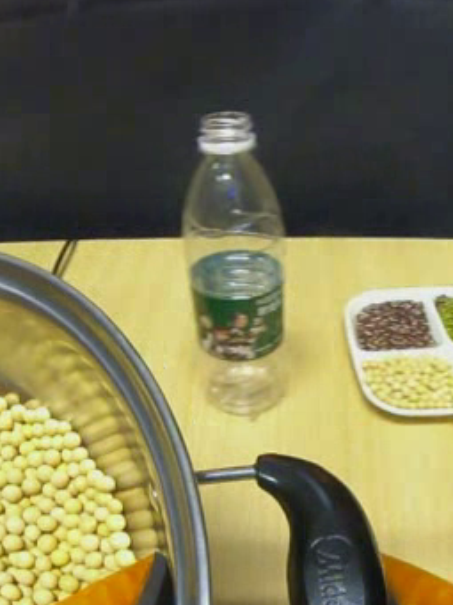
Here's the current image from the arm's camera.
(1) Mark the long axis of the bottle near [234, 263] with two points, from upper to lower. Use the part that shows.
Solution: [223, 112] and [246, 414]
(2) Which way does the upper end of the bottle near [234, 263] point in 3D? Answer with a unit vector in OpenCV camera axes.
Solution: (-0.07, -0.90, -0.42)
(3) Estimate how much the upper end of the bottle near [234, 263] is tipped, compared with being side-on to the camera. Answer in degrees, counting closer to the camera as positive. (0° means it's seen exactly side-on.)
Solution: 23
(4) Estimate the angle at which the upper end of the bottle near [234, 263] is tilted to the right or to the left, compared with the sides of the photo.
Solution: Left by 4 degrees.
